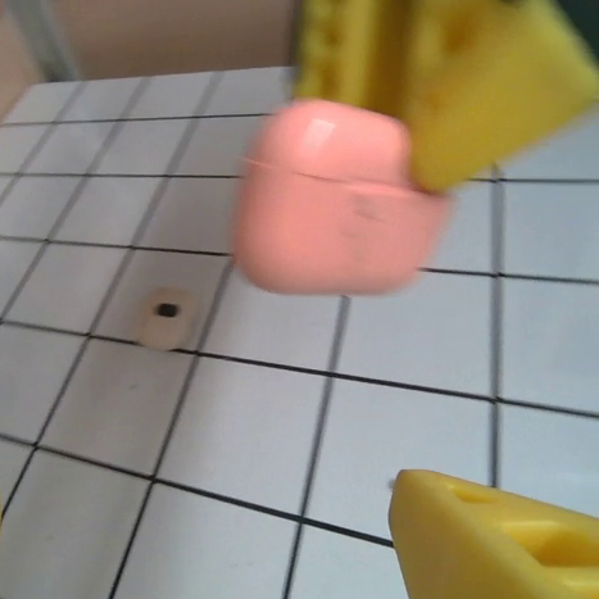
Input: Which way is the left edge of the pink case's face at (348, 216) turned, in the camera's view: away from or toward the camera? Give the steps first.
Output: Normal (right, down, forward): [0.48, 0.40, -0.78]
Result: Toward the camera
